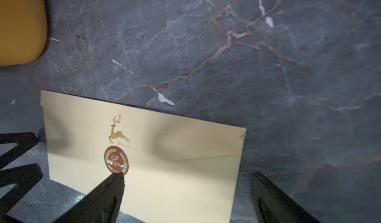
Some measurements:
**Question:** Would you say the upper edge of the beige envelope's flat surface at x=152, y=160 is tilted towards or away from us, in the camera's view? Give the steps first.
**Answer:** Normal (right, down, forward): [-0.27, 0.22, -0.94]
Result: towards

